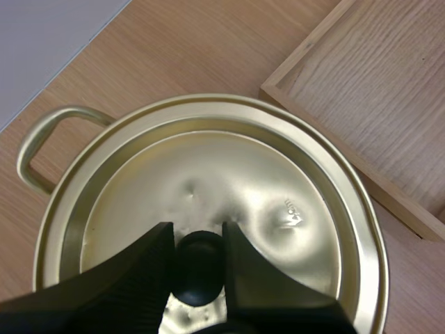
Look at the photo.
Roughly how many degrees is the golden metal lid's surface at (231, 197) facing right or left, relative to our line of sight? Left by 5°
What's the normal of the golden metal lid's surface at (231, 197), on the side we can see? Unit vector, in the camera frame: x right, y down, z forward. x=-0.12, y=-0.09, z=-0.99
